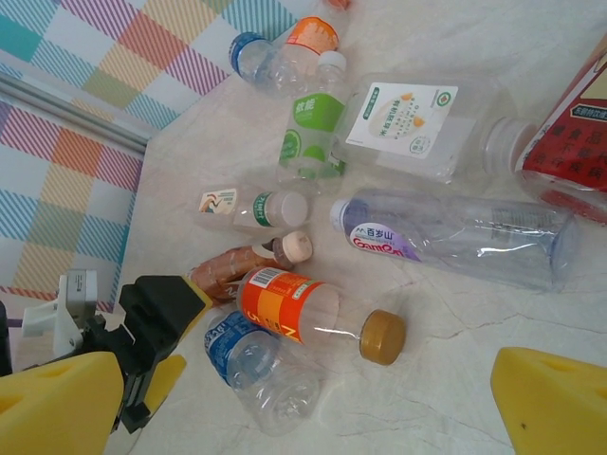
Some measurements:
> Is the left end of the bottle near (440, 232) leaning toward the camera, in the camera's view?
No.
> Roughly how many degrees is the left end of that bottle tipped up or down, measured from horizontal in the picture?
10 degrees up.
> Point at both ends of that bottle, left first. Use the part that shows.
(331, 212) and (574, 257)
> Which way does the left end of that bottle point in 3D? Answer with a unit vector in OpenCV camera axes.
[-0.72, -0.17, 0.67]
